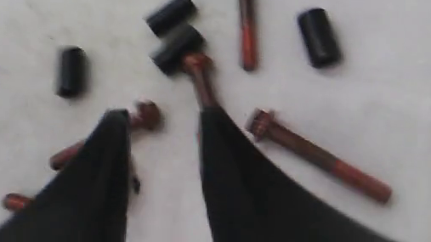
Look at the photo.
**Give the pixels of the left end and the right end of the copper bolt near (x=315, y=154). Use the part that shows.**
(x=250, y=117) and (x=390, y=197)

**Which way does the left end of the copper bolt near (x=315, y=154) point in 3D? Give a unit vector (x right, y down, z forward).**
(-0.82, -0.48, 0.30)

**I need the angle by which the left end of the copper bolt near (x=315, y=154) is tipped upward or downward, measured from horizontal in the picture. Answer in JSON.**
{"direction": "up", "degrees": 30}

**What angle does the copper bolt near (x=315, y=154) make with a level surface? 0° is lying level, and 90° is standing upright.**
2°

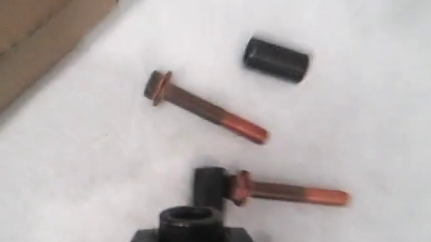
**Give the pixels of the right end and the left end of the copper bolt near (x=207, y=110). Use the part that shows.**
(x=267, y=139) and (x=147, y=81)

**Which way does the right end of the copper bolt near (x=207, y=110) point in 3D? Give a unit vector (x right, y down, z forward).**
(0.88, 0.42, 0.20)

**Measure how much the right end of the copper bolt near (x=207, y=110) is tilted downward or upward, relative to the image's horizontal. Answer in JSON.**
{"direction": "down", "degrees": 26}

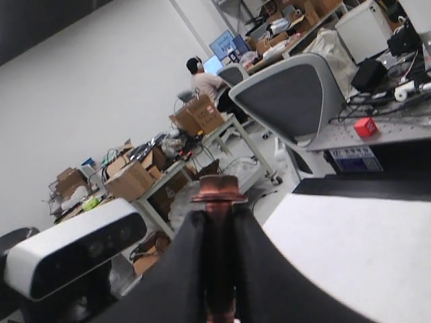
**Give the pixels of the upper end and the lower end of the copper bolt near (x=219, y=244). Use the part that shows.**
(x=220, y=175) and (x=218, y=322)

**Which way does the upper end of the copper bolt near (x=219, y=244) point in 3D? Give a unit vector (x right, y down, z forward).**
(0.02, -0.99, 0.13)

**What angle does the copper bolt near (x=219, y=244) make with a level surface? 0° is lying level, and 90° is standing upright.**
47°

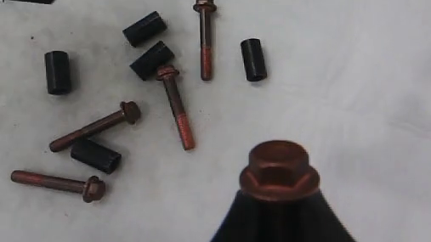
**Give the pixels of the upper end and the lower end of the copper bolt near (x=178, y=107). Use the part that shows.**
(x=165, y=65) and (x=190, y=149)

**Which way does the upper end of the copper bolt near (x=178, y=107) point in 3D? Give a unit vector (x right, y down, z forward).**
(-0.31, -0.93, 0.21)

